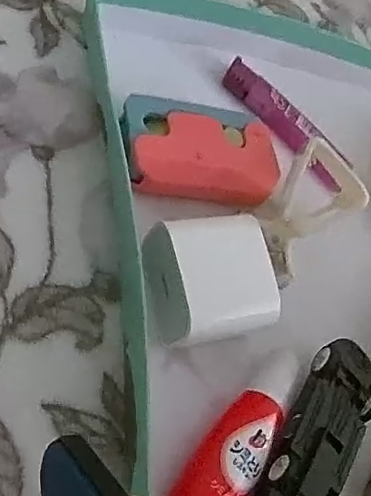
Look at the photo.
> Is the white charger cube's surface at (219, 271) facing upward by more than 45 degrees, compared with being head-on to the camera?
no
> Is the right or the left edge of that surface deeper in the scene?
right
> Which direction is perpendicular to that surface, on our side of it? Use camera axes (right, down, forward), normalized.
(0.44, -0.36, -0.83)
